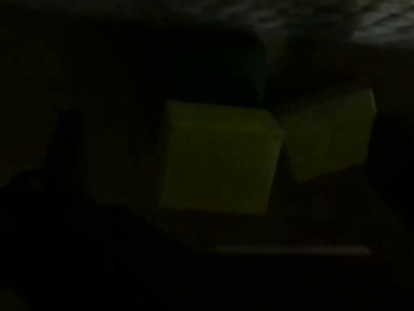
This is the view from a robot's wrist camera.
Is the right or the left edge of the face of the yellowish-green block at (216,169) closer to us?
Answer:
left
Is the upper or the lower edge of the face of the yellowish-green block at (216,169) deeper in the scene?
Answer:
lower
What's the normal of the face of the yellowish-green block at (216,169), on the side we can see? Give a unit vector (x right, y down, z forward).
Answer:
(0.14, 0.50, -0.86)
